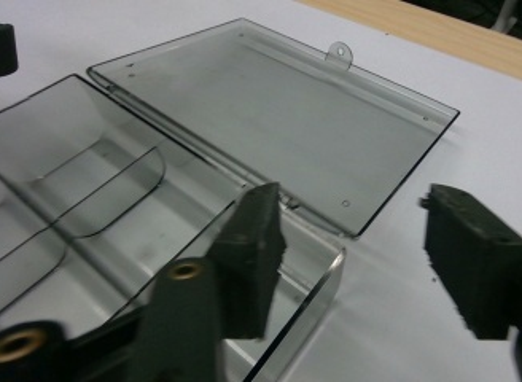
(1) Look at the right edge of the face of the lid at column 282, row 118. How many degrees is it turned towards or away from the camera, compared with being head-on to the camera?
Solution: 7 degrees towards the camera.
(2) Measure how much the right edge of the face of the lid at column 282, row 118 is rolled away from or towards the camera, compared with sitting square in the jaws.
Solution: 0 degrees.
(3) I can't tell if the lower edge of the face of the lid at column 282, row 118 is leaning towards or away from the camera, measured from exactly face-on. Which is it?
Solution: Towards the camera.
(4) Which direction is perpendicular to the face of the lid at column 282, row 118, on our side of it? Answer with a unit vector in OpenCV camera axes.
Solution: x=-0.14, y=-0.58, z=-0.80
